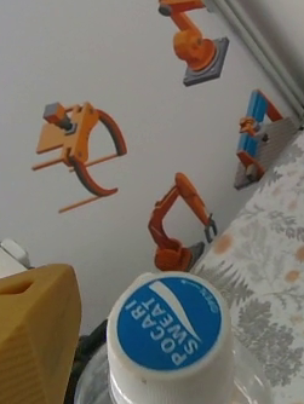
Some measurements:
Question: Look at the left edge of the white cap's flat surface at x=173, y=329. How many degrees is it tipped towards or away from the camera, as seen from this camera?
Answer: Away by 5°.

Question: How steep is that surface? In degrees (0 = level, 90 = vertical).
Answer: 36°.

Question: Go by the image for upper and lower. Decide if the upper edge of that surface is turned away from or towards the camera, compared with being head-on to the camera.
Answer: Away.

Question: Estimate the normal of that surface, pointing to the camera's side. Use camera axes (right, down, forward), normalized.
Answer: (-0.09, -0.69, -0.71)

